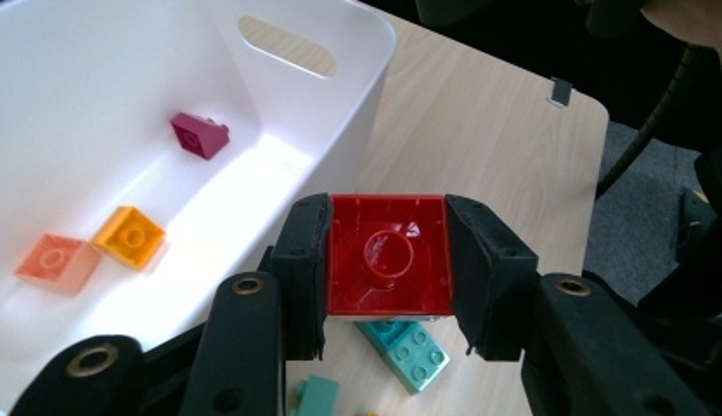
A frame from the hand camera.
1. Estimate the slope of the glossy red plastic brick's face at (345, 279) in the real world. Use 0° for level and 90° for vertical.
21°
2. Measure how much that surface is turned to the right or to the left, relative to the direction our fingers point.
Left by 8°
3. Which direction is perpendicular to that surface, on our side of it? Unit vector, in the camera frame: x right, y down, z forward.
x=-0.09, y=-0.30, z=-0.95
